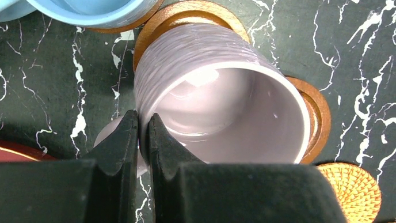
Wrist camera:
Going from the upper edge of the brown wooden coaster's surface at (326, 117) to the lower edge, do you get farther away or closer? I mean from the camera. Farther away
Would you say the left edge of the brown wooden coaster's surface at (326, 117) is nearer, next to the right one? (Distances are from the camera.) Yes
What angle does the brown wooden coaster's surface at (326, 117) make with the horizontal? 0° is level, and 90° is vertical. 2°
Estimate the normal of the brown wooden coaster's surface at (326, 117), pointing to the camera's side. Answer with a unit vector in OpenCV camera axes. (0.20, 0.35, -0.92)
